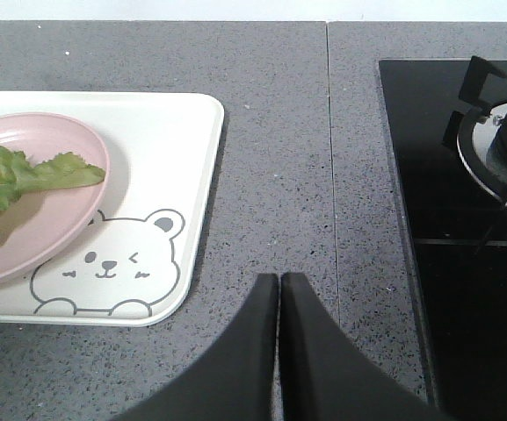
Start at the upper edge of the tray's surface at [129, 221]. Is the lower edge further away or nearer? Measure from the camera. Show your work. Normal (right, down, forward): x=-0.06, y=-0.62, z=-0.78
Result: Nearer
